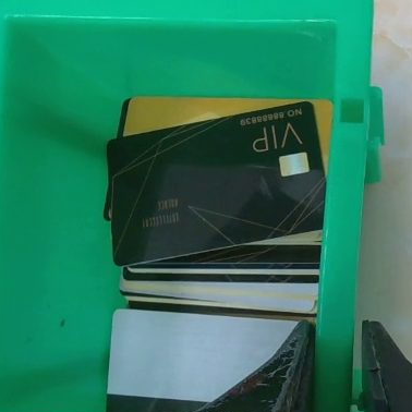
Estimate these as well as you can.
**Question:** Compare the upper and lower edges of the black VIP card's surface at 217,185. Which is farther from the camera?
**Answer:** Upper

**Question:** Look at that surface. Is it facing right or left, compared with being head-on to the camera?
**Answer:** Left

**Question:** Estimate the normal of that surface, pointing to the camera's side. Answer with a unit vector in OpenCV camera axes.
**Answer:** [-0.38, -0.15, -0.91]

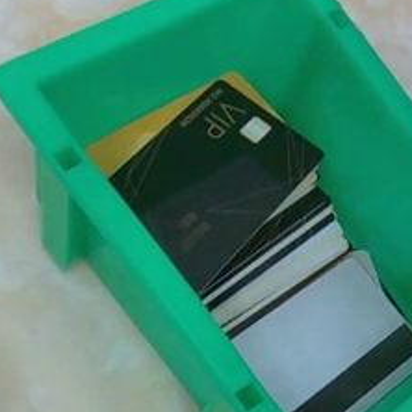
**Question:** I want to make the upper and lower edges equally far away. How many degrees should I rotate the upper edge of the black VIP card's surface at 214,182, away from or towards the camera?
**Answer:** Turn it 29 degrees towards the camera

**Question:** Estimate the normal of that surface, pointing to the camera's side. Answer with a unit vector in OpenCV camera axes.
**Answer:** [0.11, -0.46, -0.88]

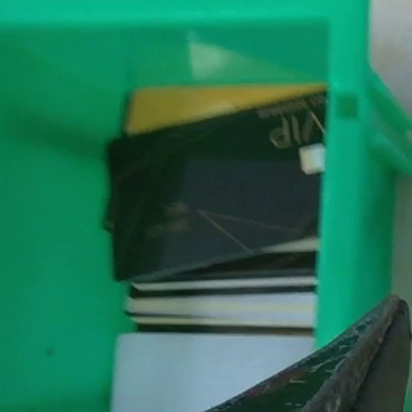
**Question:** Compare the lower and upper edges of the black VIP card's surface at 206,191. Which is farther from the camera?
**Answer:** Upper

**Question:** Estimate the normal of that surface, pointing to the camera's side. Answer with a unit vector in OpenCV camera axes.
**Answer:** [-0.51, -0.16, -0.85]

